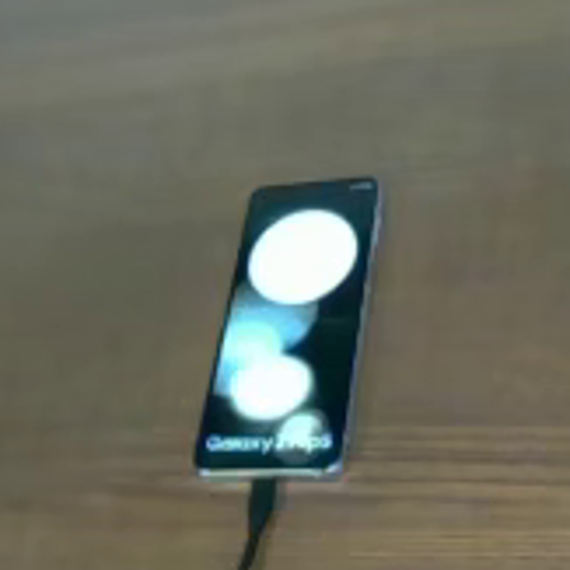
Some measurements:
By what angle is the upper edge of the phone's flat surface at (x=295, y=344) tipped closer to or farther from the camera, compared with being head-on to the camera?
Farther by 34 deg.

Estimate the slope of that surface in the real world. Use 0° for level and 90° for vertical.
1 deg.

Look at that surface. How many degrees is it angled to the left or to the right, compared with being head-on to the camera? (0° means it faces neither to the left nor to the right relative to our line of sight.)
Left by 22 deg.

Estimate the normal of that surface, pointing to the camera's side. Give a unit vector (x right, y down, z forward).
[-0.32, -0.57, -0.76]

